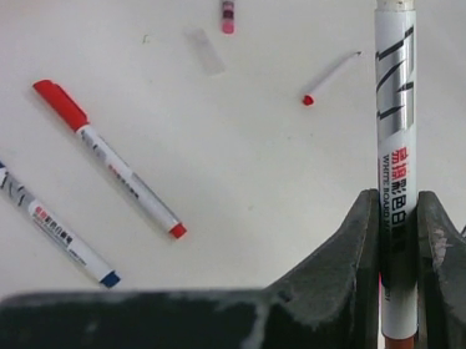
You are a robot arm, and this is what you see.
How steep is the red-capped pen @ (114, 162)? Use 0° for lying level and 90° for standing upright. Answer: 2 degrees
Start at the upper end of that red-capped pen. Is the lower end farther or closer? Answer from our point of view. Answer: closer
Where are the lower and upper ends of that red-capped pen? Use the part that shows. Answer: (181, 236) and (40, 80)
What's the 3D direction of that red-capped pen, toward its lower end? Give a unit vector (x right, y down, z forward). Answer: x=0.64, y=0.76, z=-0.12
